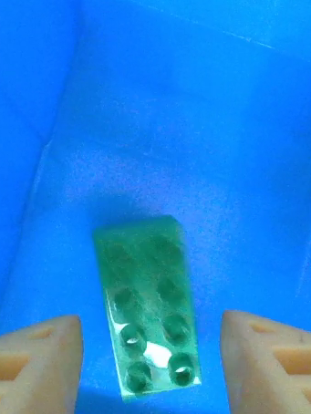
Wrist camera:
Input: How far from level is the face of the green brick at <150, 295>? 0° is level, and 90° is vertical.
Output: 1°
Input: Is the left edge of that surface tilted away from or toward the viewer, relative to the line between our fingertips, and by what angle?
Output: 6° toward the viewer
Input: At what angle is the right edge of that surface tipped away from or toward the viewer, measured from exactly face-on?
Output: 6° away from the viewer
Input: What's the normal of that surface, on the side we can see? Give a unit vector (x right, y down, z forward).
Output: x=0.13, y=-0.02, z=-0.99
